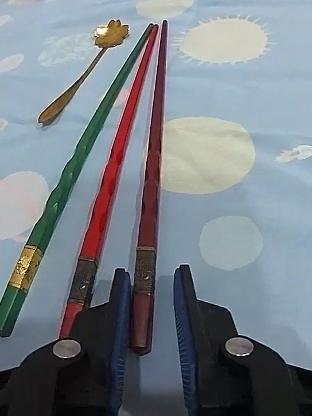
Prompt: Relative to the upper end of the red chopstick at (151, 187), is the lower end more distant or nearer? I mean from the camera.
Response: nearer

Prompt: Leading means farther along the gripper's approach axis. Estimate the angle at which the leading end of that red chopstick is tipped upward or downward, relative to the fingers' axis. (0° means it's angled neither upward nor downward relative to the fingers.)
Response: 37 deg up

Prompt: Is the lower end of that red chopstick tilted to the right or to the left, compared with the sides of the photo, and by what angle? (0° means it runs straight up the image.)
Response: 4 deg left

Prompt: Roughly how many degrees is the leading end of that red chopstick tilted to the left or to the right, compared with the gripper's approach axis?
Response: 4 deg right

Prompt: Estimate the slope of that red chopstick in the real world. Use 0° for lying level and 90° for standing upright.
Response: 1 deg

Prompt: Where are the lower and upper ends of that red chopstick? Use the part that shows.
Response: (139, 354) and (164, 20)

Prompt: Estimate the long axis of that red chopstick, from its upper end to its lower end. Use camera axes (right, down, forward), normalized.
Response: [-0.05, 0.81, -0.59]

